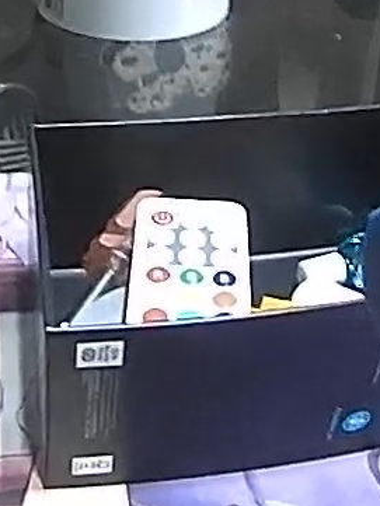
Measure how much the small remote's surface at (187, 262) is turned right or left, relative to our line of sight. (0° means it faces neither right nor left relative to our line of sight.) Right by 9°.
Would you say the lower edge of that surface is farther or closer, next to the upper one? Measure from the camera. Closer.
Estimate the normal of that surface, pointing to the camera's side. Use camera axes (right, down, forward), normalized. x=0.11, y=-0.73, z=-0.68
